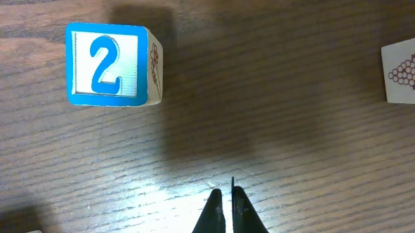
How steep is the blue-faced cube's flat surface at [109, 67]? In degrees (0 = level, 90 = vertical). 1°
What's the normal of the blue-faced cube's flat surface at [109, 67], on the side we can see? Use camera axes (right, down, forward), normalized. [-0.01, 0.07, -1.00]
